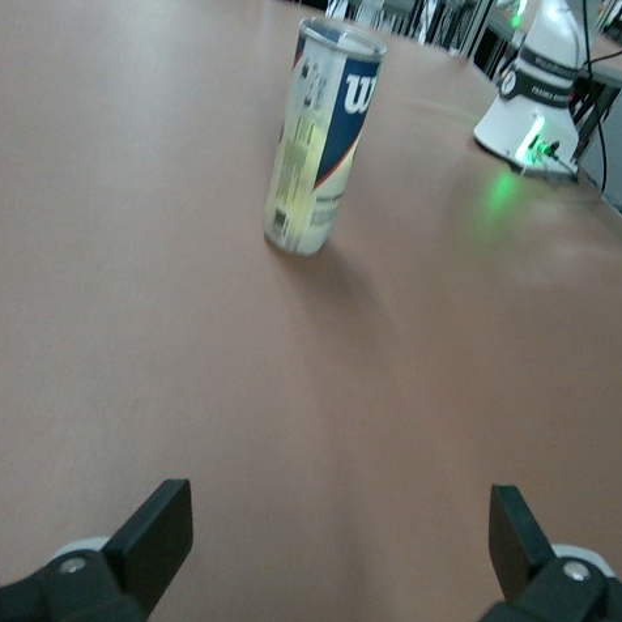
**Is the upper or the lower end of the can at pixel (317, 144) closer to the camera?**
upper

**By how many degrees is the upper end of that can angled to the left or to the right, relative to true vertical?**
left by 1°

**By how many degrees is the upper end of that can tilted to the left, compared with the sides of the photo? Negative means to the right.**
-13

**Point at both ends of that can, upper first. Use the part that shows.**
(345, 23) and (292, 252)

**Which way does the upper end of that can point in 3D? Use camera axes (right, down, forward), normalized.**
(0.21, -0.74, -0.64)

